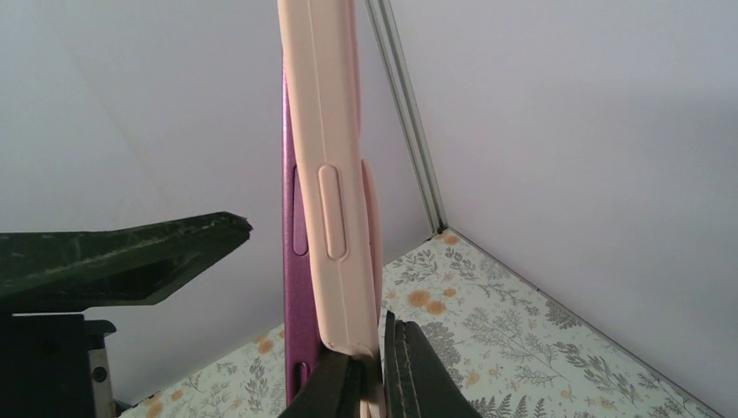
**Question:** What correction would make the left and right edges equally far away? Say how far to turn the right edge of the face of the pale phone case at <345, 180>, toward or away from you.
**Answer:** Turn it toward me by 1°

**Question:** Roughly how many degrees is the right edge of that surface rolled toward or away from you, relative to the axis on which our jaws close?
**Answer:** Away by 6°

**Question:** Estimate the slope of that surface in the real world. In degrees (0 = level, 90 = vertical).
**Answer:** 72°

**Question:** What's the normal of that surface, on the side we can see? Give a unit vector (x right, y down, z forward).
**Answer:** x=0.07, y=0.17, z=-0.98

